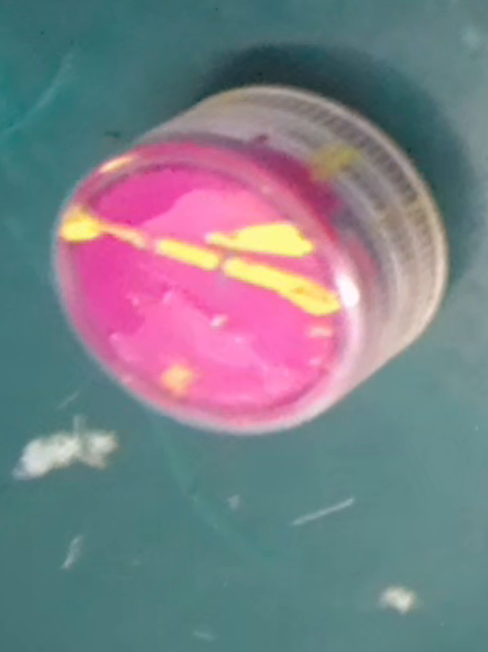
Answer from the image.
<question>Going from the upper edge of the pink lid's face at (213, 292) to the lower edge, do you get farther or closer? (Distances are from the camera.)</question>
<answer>farther</answer>
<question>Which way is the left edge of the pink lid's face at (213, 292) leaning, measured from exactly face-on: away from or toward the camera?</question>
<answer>away</answer>
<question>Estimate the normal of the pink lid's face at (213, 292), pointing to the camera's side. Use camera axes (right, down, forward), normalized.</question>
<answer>(-0.63, 0.47, -0.61)</answer>
